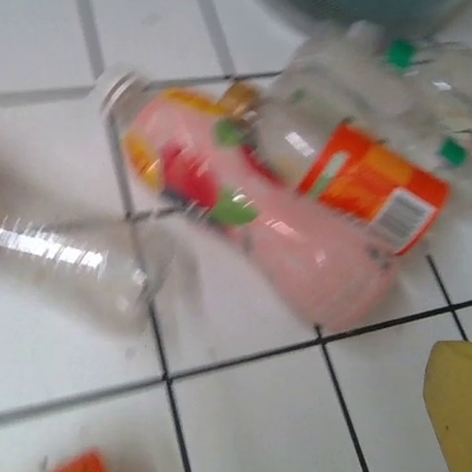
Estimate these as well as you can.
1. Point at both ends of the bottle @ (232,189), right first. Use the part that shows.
(373,308) and (100,77)
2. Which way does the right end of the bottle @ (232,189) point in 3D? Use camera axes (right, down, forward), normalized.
x=0.75, y=0.66, z=-0.05
